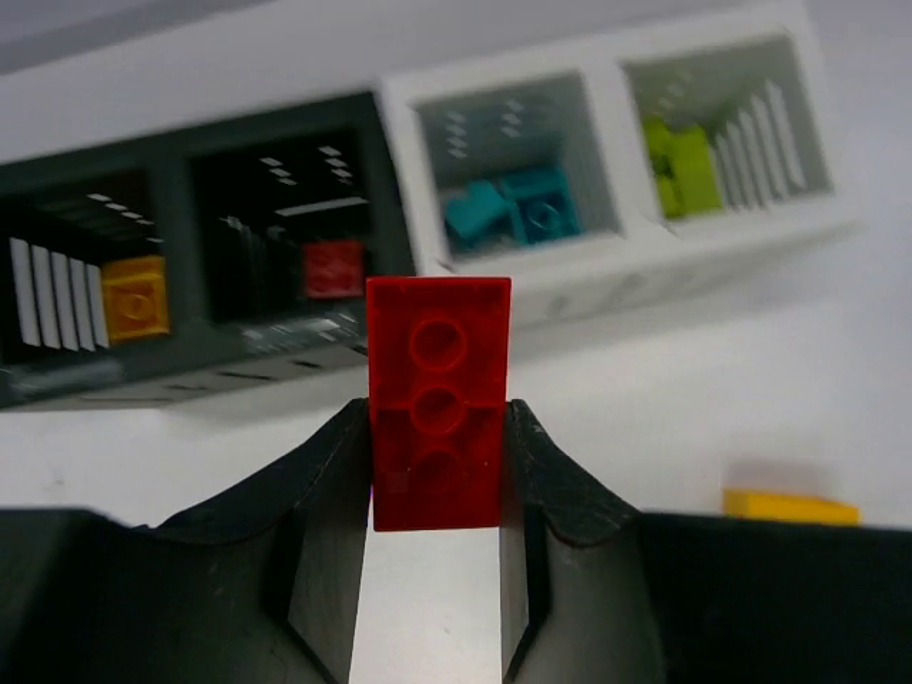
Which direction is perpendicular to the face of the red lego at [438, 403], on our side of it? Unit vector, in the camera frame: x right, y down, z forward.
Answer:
[0.05, 0.18, -0.98]
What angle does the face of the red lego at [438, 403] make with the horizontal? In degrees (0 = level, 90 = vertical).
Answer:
17 degrees
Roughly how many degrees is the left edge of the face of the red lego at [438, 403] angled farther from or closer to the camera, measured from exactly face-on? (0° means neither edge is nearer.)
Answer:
1 degree closer to the camera
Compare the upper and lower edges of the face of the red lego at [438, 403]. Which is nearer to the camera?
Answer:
the upper edge
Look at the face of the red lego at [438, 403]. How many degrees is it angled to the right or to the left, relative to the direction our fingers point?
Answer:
4 degrees to the right
